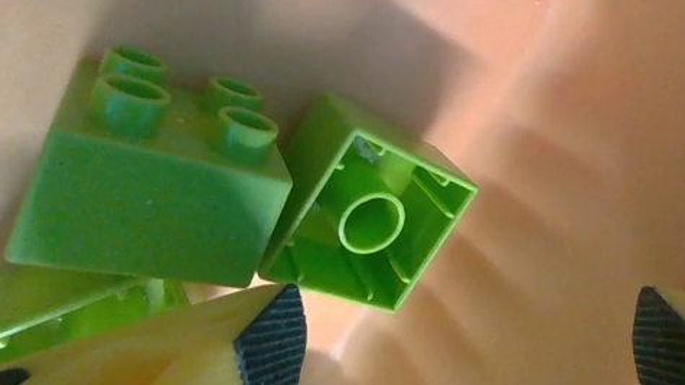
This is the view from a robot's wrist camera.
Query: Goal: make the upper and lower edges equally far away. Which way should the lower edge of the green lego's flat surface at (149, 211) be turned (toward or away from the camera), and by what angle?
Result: Turn it toward the camera by 26 deg
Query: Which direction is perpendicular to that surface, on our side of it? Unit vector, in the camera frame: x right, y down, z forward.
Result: x=0.24, y=0.42, z=-0.88
